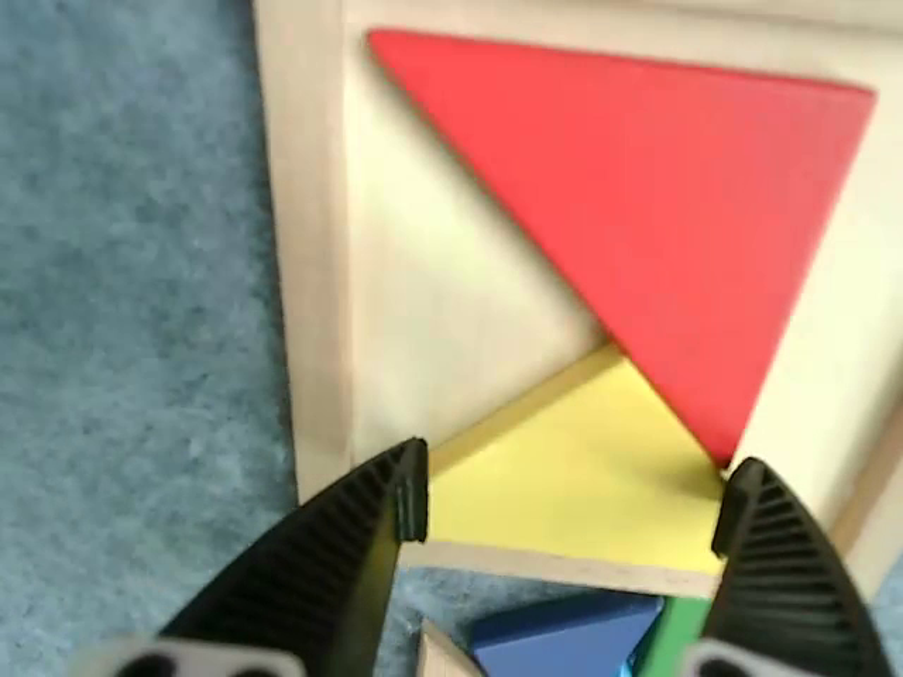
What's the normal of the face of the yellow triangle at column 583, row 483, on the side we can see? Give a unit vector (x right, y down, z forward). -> x=-0.08, y=0.49, z=-0.87
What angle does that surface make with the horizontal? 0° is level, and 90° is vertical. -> 2°.
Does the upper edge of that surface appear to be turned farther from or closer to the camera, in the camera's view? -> Closer to the camera.
